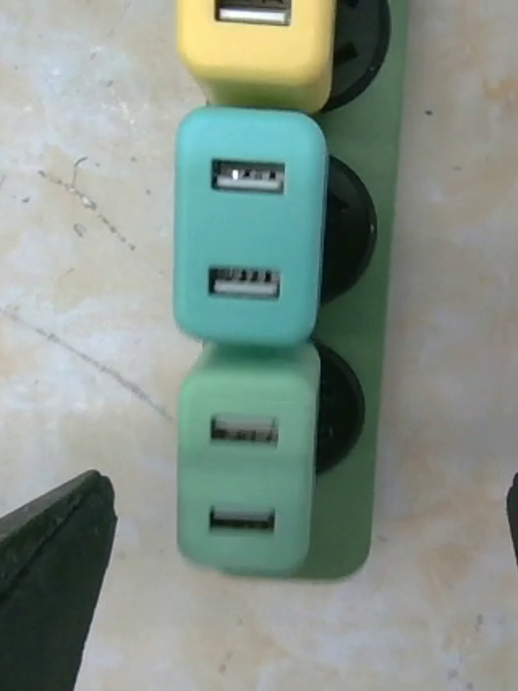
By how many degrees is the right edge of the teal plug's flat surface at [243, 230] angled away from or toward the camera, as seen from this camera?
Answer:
6° toward.
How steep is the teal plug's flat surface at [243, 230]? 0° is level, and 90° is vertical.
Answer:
1°.
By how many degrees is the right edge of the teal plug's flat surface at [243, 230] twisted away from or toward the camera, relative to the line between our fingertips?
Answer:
1° away.
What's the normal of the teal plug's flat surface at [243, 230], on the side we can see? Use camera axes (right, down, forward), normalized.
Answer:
(-0.09, 0.17, -0.98)
